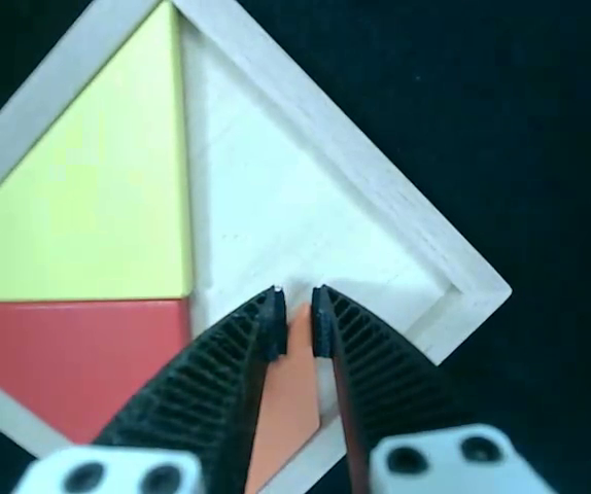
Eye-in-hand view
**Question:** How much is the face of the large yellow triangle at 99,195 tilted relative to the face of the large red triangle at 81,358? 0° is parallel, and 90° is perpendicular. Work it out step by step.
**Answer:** Normal (right, down, forward): (-0.01, 0.22, -0.98)
Other normal: (0.00, 0.23, -0.97)
Result: 1°

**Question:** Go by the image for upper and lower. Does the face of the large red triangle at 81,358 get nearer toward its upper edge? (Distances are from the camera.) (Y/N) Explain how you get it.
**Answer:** Normal (right, down, forward): (0.00, 0.23, -0.97)
Result: Y

